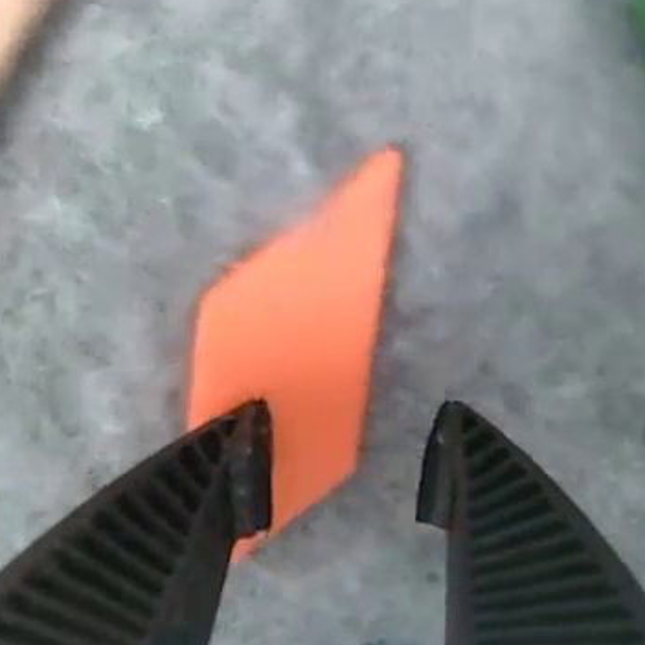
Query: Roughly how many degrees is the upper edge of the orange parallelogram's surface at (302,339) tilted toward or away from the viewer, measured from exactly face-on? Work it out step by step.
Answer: Normal (right, down, forward): (0.13, 0.26, -0.96)
Result: toward the viewer by 16°
